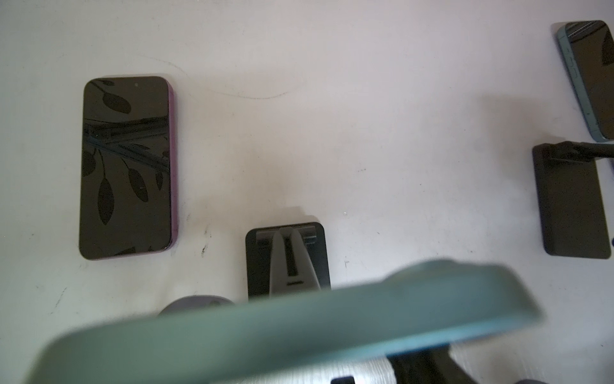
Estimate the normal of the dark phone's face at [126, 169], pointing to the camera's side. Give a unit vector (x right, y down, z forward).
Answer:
(0.09, -0.15, -0.98)
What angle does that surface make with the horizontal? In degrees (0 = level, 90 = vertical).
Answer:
2°
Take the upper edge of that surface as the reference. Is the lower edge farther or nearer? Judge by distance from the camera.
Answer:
nearer
